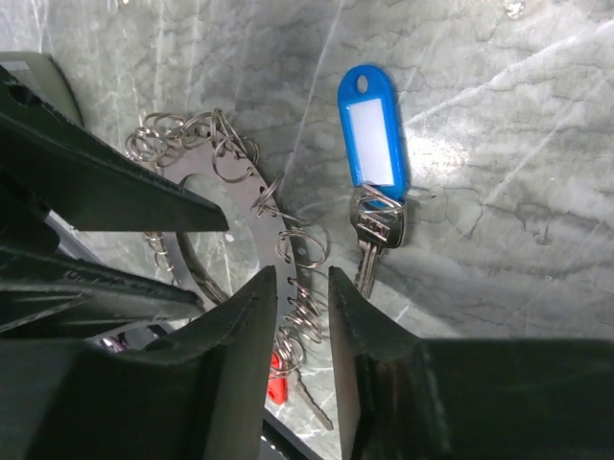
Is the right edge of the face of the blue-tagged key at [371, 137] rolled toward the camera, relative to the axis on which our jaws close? Yes
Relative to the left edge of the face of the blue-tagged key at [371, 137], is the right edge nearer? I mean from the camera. Yes
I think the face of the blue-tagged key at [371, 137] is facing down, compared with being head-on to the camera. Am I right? Yes
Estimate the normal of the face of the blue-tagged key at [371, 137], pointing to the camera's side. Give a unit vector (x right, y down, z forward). [-0.68, 0.35, -0.65]
